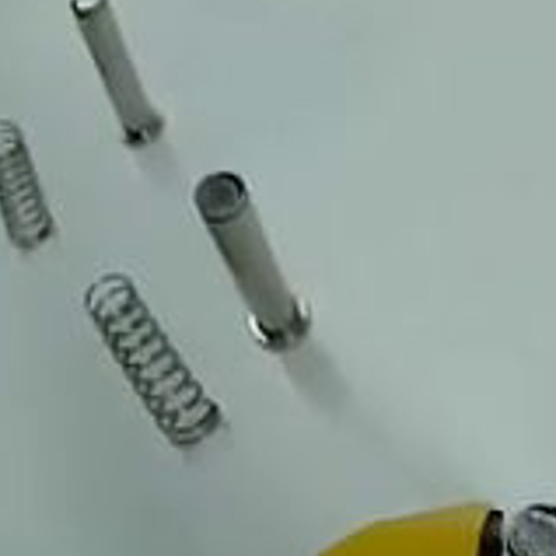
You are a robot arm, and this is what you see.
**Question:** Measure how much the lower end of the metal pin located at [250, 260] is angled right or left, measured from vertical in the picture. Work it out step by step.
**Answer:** Ends: lower [291, 344]; upper [211, 174]
Result: 25° right

